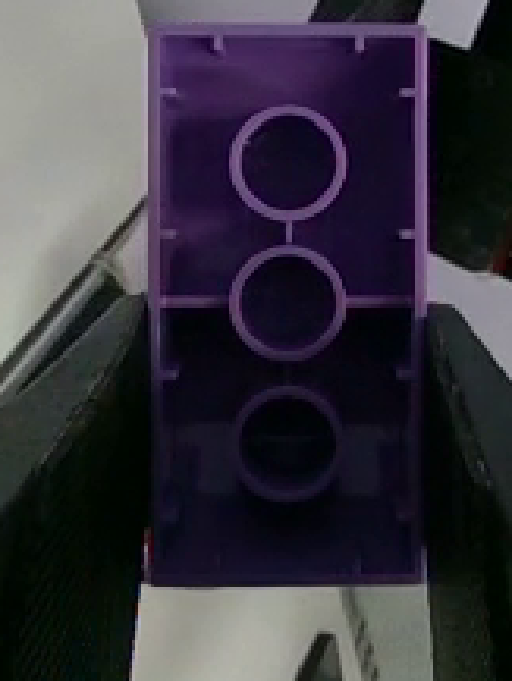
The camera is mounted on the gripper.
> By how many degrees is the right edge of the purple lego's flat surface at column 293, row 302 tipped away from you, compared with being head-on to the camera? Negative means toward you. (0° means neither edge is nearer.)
-3
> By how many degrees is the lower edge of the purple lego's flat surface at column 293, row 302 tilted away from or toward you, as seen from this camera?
3 degrees away
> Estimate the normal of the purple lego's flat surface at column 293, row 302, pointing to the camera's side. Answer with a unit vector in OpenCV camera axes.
(-0.08, 0.09, -0.99)
